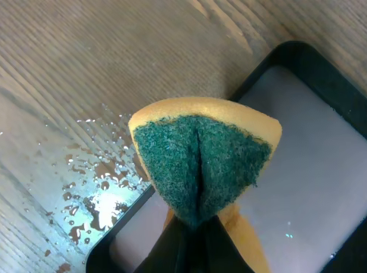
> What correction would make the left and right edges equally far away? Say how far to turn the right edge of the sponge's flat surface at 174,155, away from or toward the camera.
Turn it away from the camera by 4°
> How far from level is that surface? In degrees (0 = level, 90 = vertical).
3°
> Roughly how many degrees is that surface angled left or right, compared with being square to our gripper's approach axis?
Right by 1°
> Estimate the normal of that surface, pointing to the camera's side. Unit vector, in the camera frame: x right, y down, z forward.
(-0.04, -0.11, -0.99)
